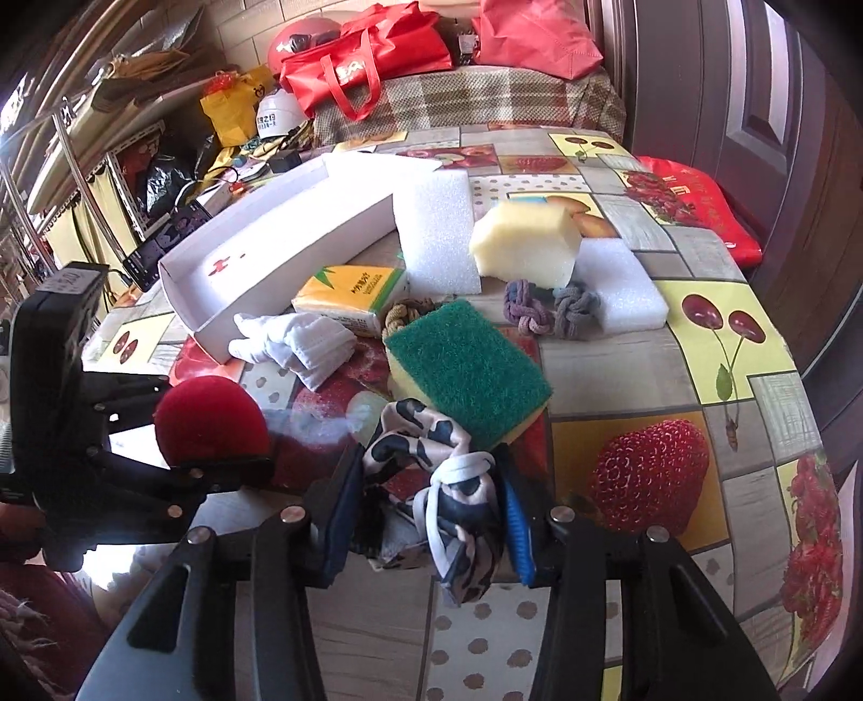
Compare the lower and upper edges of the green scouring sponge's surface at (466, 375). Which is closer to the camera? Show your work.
Normal (right, down, forward): [-0.06, -0.56, -0.83]
Result: the lower edge
